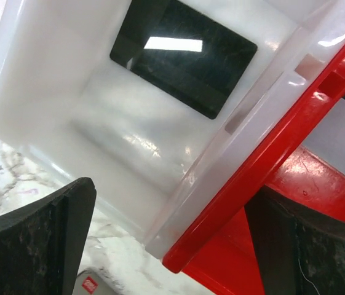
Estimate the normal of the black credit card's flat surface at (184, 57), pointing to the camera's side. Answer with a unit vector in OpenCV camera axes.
x=-0.24, y=0.28, z=-0.93
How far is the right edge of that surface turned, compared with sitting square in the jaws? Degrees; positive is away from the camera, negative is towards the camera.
-13
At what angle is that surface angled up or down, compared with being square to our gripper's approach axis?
up by 33 degrees
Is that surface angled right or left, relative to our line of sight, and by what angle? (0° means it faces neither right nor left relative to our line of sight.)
left by 11 degrees
